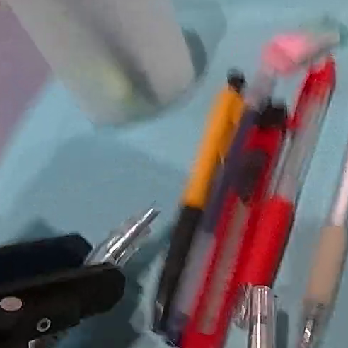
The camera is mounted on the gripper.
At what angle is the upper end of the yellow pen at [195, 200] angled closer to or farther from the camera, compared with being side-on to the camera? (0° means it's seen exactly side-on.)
31° farther
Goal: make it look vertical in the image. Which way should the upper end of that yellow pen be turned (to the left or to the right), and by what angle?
turn it 19° left
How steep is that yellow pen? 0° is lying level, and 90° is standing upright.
0°
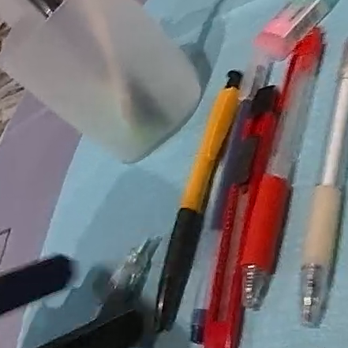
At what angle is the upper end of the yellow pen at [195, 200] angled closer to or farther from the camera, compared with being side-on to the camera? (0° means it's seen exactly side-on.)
25° farther
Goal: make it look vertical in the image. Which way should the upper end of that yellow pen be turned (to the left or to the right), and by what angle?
turn it 16° left
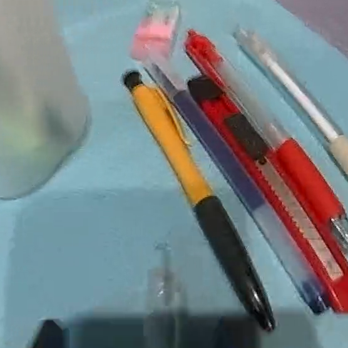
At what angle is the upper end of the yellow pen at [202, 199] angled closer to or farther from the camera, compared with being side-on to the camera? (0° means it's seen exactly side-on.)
32° farther
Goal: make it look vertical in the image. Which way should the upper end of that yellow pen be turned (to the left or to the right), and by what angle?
turn it 27° right
